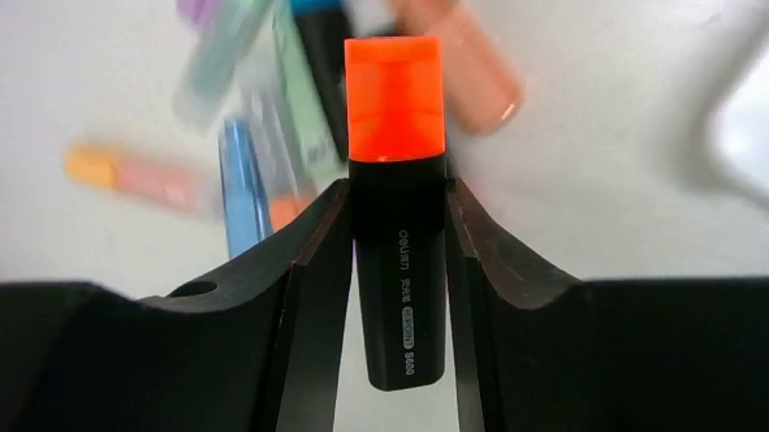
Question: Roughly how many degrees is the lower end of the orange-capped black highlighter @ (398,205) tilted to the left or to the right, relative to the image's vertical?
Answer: 2° to the right

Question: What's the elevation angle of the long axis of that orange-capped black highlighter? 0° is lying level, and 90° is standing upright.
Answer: 8°

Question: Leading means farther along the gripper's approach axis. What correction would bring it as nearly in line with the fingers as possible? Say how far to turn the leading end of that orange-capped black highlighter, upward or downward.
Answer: turn it 50° downward

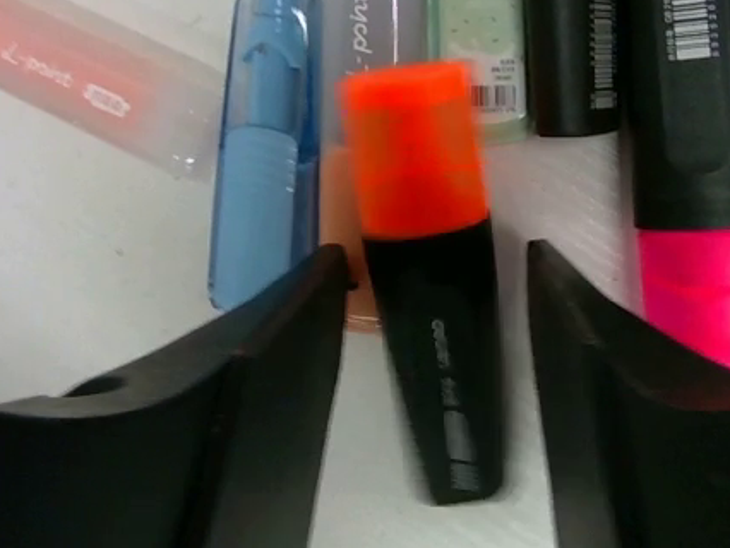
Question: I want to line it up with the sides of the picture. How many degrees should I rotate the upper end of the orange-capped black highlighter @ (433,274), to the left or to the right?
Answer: turn it 9° to the right

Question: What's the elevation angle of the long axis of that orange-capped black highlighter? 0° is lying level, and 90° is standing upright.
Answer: 6°

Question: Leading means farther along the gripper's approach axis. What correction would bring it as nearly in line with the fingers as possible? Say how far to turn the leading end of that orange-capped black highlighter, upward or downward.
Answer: turn it 52° downward

